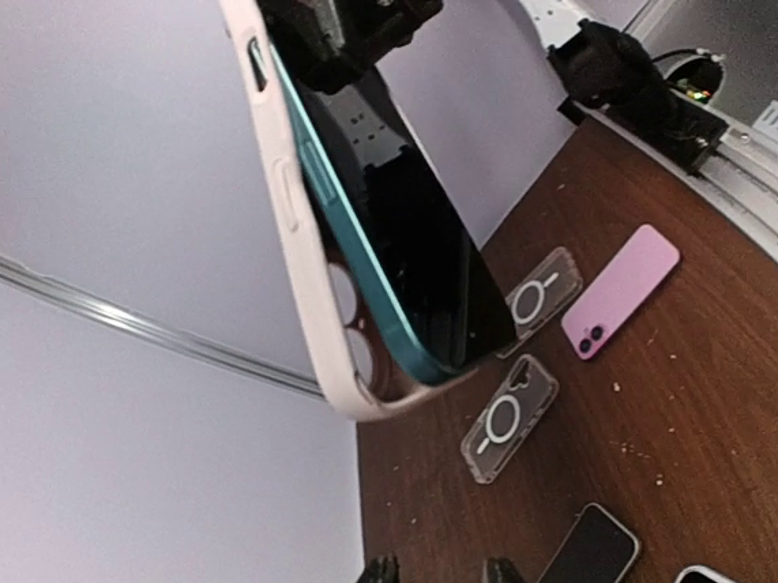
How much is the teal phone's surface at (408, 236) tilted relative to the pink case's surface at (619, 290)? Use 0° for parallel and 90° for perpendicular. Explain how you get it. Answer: Normal (right, down, forward): x=0.73, y=-0.51, z=-0.46
Other normal: x=-0.86, y=-0.37, z=-0.36
Result: 75°
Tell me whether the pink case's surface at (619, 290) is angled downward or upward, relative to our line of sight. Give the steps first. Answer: Normal (right, down, forward): x=-0.86, y=-0.37, z=-0.36
Result: up
